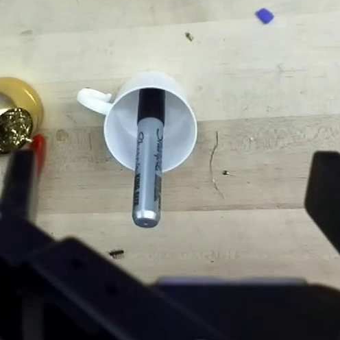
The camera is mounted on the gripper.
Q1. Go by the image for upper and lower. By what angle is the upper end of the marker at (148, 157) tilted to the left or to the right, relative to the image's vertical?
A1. 3° to the right

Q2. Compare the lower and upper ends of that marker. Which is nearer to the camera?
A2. The lower end

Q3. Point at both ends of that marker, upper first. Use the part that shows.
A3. (151, 88) and (145, 227)

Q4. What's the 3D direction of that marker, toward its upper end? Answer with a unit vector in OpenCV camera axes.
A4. x=0.02, y=-0.86, z=0.52

